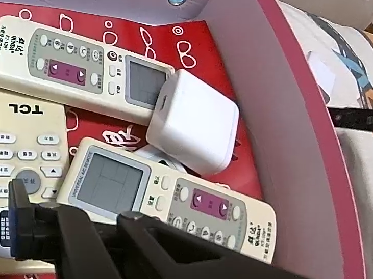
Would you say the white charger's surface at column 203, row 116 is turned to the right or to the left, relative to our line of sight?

right

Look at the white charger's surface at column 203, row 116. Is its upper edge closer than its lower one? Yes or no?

no

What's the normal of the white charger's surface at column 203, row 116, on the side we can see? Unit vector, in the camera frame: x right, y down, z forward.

(0.61, -0.34, -0.72)

